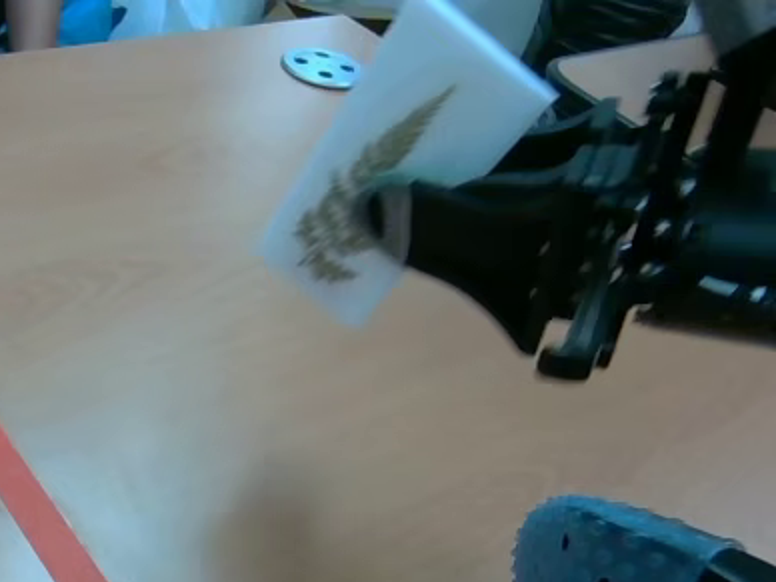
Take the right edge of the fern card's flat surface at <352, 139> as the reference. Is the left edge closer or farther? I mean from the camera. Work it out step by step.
Normal (right, down, forward): (-0.17, 0.45, -0.88)
Result: Farther
